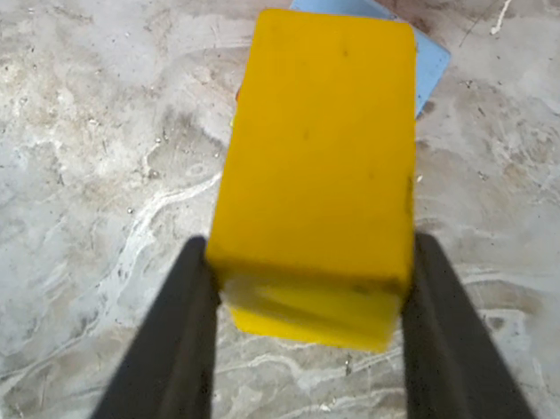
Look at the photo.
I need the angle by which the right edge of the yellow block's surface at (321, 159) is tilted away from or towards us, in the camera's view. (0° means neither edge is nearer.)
Towards us by 2°.

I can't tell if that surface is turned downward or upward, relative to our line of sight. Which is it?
Upward.

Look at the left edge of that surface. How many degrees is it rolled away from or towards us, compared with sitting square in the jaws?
Away from us by 3°.

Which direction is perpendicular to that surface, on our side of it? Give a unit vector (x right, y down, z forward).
(-0.08, -0.33, -0.94)

